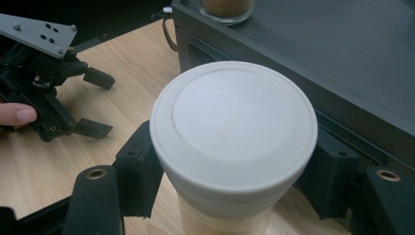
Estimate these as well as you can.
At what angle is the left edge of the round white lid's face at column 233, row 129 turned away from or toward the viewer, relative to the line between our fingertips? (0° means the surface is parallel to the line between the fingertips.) away by 1°
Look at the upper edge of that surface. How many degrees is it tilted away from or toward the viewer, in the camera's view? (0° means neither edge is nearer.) away by 34°
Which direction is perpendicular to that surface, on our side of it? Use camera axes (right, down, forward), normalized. (-0.02, -0.60, -0.80)
